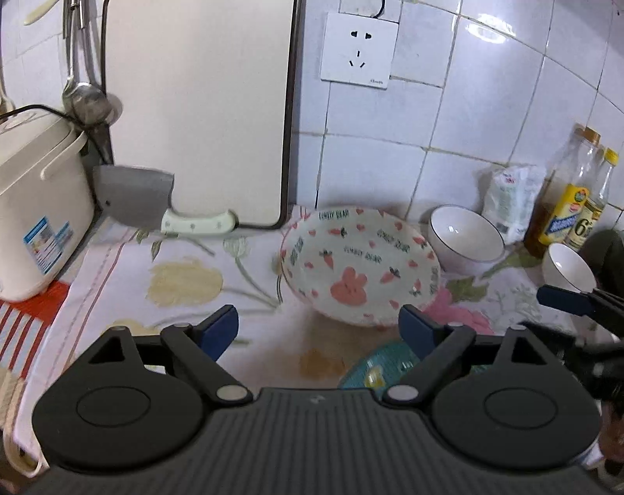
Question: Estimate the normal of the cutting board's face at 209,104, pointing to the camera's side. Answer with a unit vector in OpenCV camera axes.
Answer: [-0.04, 0.58, -0.81]

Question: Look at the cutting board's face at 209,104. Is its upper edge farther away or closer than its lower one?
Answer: closer

